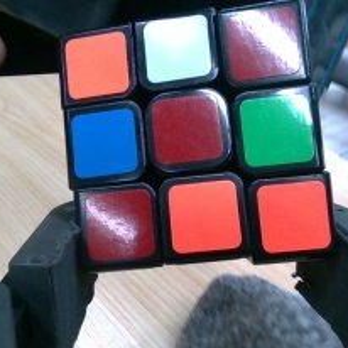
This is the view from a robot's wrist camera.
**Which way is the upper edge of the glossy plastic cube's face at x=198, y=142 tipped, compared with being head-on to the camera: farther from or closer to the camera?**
Farther.

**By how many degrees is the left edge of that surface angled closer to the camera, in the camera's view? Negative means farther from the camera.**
-2

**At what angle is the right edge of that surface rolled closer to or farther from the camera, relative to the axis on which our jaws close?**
7 degrees closer.

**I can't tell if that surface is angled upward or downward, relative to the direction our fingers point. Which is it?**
Up.

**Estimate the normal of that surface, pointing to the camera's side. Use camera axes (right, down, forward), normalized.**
x=-0.10, y=-0.14, z=-0.98

